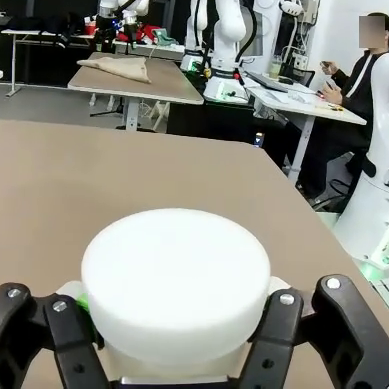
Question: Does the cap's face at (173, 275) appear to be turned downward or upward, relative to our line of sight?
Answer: up

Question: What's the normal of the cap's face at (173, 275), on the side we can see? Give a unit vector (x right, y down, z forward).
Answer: x=0.01, y=-0.83, z=-0.56

